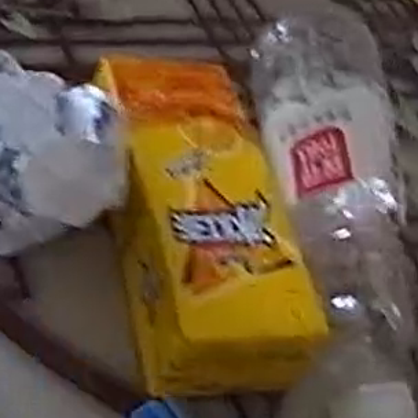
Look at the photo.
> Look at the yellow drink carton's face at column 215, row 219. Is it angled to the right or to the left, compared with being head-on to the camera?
right
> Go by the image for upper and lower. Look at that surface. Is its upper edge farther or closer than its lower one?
farther
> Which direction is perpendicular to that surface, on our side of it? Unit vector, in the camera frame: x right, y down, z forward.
x=0.36, y=-0.65, z=-0.67
